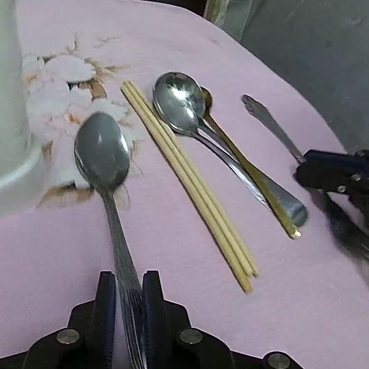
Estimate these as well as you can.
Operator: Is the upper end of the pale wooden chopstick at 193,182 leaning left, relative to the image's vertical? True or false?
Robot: True.
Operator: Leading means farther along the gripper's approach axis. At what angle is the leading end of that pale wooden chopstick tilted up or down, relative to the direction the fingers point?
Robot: 40° up.
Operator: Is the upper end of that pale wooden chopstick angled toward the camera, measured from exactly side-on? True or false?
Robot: False.
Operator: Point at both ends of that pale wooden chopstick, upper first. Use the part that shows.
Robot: 124,82 and 255,287
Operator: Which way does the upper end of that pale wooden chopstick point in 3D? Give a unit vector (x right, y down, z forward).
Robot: (-0.45, -0.74, 0.50)
